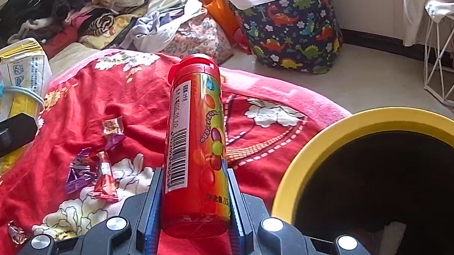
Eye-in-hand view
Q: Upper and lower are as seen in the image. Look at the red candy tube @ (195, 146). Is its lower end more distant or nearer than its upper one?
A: nearer
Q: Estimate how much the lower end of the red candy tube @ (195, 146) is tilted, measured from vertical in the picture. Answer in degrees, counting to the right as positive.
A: -1
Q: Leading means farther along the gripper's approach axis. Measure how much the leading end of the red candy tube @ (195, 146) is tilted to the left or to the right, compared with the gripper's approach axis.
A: 1° to the right
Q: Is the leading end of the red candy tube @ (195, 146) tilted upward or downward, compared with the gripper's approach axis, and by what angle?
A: 36° upward
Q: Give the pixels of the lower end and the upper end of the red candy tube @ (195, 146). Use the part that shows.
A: (193, 238) and (197, 54)
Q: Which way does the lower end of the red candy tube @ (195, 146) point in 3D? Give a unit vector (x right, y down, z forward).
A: [0.06, 0.80, -0.59]
